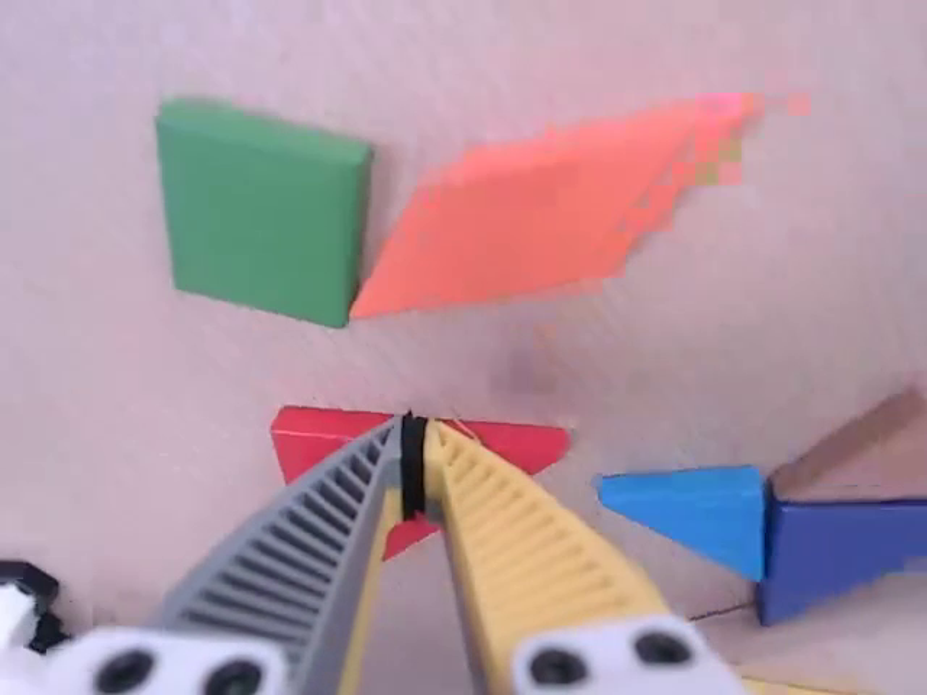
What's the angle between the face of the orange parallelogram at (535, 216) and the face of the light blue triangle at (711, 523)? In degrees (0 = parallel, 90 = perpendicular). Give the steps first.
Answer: Normal (right, down, forward): x=-0.15, y=0.62, z=-0.77
Other normal: x=-0.16, y=0.64, z=-0.75
Result: 2°
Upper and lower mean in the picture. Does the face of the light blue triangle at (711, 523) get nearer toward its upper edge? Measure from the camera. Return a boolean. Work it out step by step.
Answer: Normal (right, down, forward): x=-0.16, y=0.64, z=-0.75
Result: true
